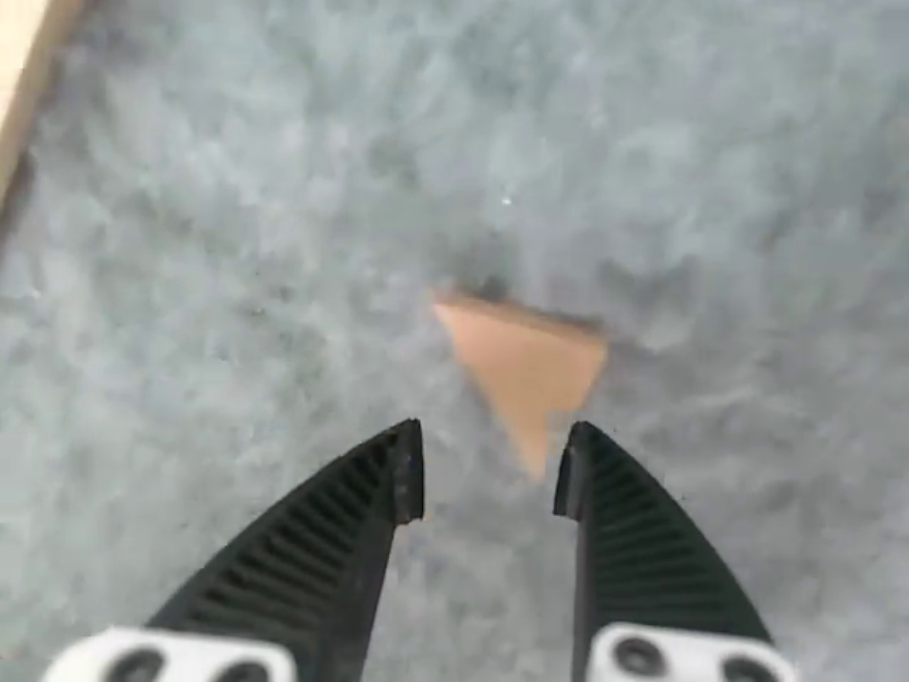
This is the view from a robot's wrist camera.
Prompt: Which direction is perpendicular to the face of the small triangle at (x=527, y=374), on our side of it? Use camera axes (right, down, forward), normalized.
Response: x=-0.13, y=0.52, z=-0.84

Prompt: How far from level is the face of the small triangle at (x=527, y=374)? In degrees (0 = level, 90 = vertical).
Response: 8 degrees

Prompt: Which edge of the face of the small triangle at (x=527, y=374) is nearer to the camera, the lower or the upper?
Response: Upper

